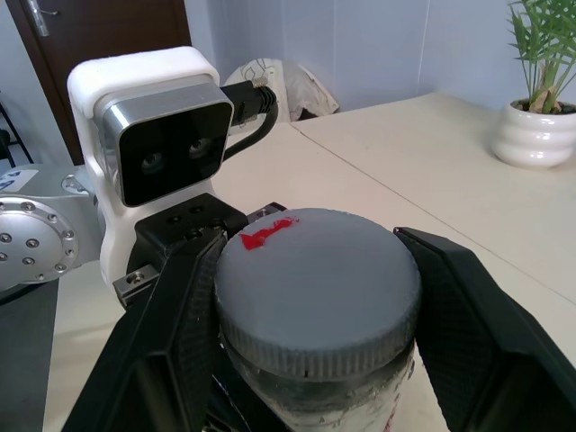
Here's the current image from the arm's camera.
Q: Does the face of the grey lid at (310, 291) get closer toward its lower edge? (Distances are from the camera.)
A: yes
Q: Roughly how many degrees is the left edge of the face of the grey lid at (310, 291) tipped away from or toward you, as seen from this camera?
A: 0 deg
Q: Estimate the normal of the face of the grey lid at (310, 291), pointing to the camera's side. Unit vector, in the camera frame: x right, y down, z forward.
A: (-0.04, -0.77, -0.63)
